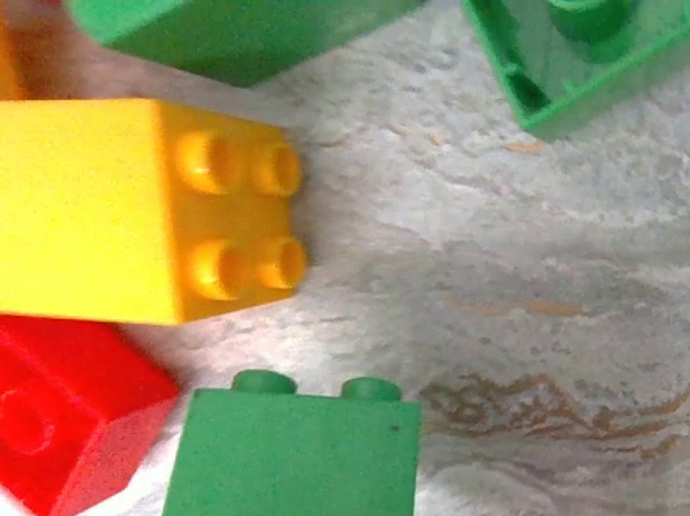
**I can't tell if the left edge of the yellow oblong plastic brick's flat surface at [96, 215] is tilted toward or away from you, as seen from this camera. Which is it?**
away

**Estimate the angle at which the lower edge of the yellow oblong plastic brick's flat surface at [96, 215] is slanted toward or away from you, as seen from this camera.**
4° away

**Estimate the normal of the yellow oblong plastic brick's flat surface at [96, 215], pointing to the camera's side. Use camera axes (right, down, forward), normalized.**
(-0.45, 0.07, -0.89)

